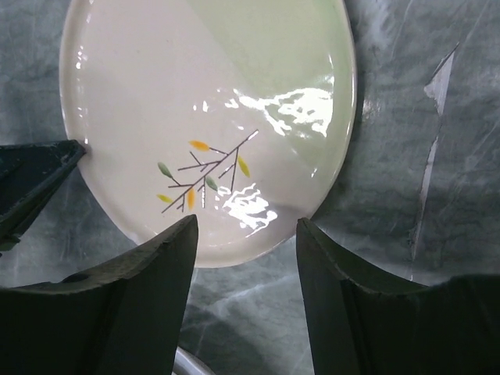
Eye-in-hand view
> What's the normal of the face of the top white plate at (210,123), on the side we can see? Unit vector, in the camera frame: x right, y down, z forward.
x=-0.43, y=0.20, z=-0.88
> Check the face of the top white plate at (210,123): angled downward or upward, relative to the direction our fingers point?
Up
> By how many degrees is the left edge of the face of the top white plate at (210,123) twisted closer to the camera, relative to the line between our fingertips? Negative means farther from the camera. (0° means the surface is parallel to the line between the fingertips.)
-24
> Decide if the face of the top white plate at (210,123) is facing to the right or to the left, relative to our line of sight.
Left
